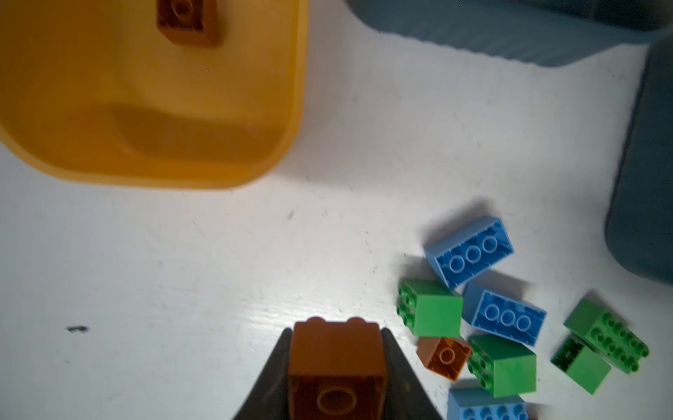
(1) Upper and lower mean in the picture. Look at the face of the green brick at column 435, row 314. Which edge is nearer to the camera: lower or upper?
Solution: Upper
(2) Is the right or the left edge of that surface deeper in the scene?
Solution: Right
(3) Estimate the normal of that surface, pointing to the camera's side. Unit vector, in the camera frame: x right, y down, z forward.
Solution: (0.09, 0.09, -0.99)
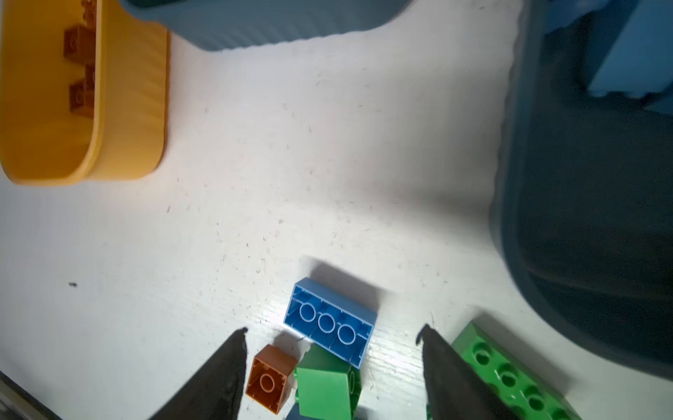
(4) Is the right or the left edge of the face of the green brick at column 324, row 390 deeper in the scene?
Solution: Left
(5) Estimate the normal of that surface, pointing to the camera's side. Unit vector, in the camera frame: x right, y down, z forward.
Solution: (-0.31, 0.01, -0.95)
